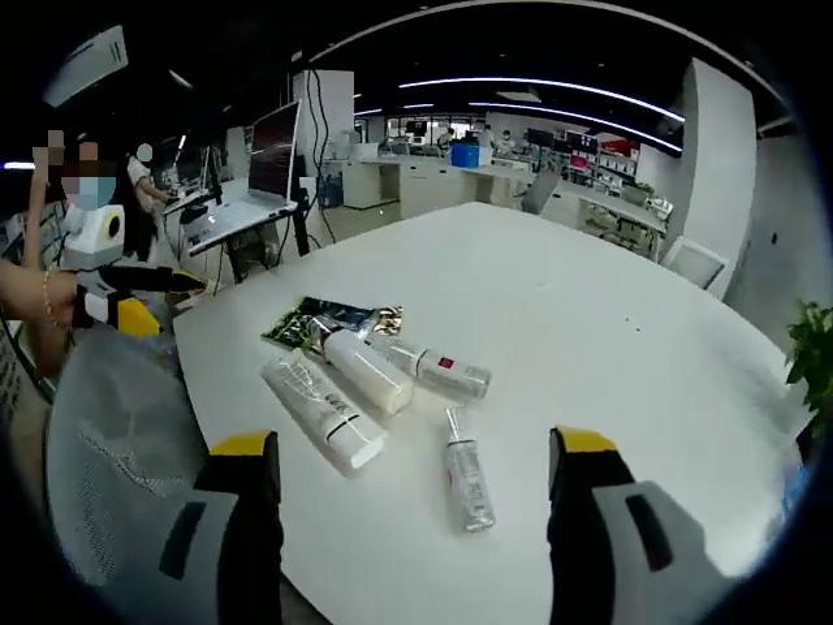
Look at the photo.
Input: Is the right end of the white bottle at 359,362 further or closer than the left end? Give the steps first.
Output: Ends: right 407,405; left 312,318
Axis, left to right (right, down, forward): x=0.72, y=0.43, z=-0.55
Result: Closer.
